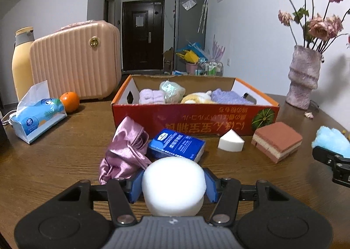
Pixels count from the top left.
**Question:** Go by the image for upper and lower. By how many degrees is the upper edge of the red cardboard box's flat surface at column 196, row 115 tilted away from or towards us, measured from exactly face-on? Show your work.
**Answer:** Normal (right, down, forward): x=0.11, y=0.53, z=-0.84
Result: towards by 30 degrees

